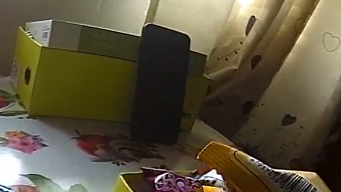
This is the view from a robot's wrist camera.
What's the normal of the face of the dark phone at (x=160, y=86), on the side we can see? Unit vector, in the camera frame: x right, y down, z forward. (0.54, 0.04, -0.84)
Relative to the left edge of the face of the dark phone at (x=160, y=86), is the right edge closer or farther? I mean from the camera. Farther
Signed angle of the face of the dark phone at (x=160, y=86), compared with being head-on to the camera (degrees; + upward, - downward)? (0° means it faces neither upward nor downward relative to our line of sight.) -1
